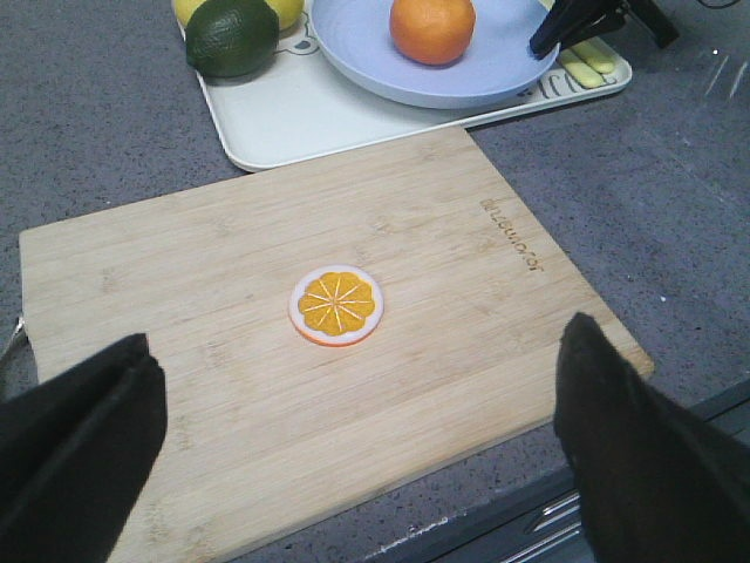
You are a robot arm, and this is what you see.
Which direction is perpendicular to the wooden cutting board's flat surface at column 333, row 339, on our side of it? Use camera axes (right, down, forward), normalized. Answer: (0.04, -0.59, -0.80)
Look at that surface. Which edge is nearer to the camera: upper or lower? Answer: the lower edge
